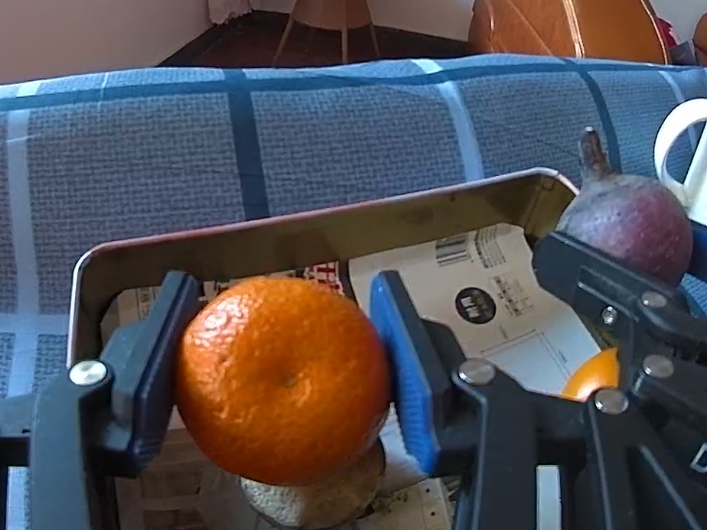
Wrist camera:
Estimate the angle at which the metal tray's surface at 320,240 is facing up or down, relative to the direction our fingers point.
28° down
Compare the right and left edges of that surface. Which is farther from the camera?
Right
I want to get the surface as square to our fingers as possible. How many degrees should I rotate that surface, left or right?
Turn it 15° left
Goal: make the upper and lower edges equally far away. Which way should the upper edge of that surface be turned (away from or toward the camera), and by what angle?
Turn it 54° away from the camera
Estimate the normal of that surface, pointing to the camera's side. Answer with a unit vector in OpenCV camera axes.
x=0.33, y=0.80, z=-0.50
